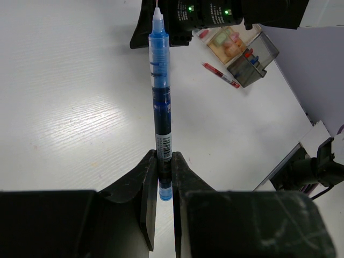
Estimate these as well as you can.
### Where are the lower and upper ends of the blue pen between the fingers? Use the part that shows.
(166, 200) and (157, 7)

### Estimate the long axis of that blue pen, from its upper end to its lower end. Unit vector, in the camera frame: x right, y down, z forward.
x=0.02, y=0.88, z=0.48

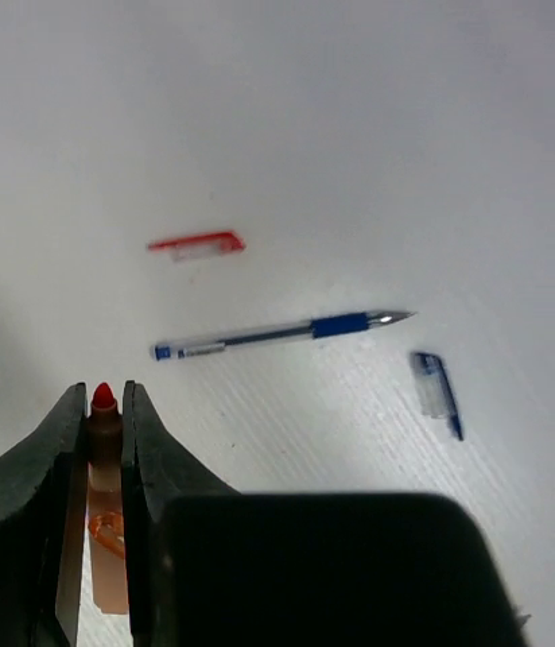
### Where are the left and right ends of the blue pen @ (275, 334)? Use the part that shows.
(153, 352) and (413, 314)

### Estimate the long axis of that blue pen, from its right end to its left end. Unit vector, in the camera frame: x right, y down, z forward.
x=-0.97, y=0.15, z=-0.17

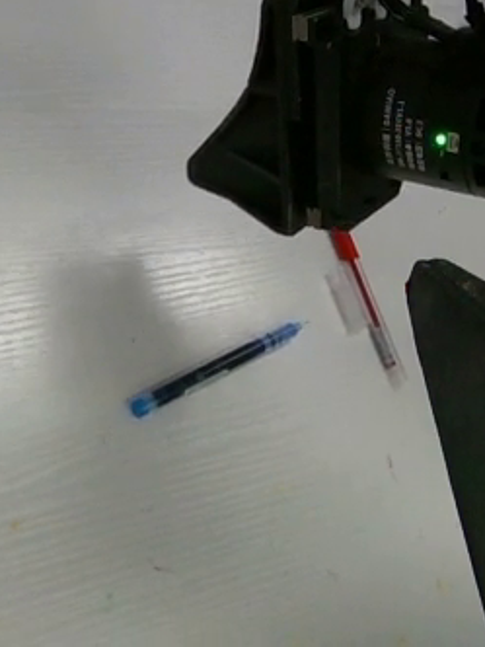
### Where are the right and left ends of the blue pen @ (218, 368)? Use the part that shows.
(303, 326) and (130, 410)

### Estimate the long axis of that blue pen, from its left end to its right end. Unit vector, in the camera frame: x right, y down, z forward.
x=0.78, y=-0.35, z=0.51

